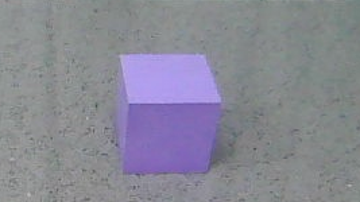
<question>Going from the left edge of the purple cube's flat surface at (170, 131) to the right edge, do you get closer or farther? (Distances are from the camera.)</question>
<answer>Farther.</answer>
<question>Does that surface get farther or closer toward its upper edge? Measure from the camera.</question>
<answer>Closer.</answer>
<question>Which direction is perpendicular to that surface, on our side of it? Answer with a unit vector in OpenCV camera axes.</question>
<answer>[0.14, 0.56, -0.81]</answer>
